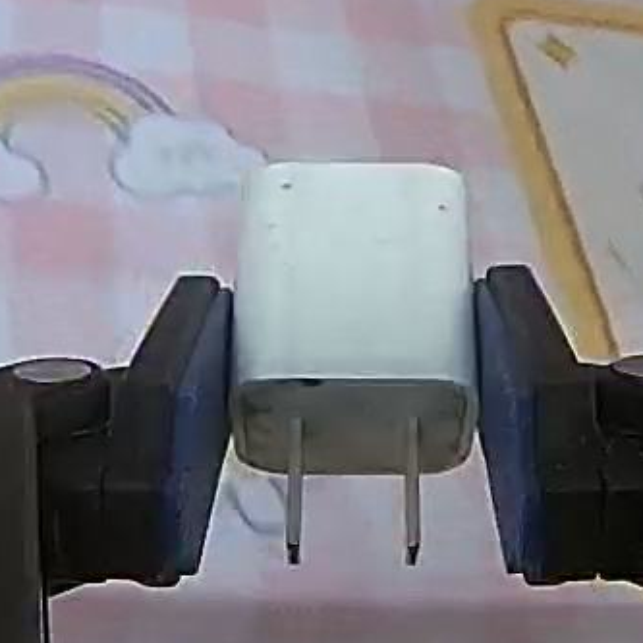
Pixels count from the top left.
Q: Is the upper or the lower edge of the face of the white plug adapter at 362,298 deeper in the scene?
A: upper
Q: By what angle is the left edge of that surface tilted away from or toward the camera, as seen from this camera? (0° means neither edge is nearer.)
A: 0 degrees
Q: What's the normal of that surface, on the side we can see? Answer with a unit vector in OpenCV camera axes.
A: (-0.02, -0.62, -0.79)
